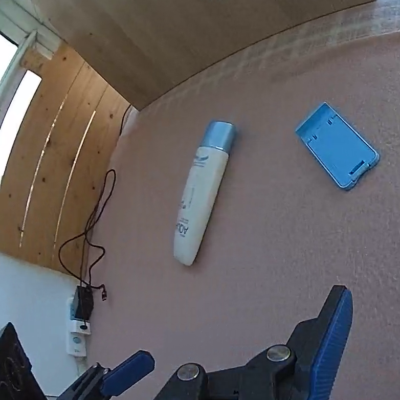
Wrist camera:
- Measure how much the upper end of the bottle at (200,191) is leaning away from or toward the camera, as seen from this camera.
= 3 degrees away
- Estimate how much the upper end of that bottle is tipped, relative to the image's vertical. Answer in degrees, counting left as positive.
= -16
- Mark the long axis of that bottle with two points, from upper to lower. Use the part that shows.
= (224,121) and (182,264)
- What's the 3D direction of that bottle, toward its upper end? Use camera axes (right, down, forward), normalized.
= [0.29, -0.96, 0.03]
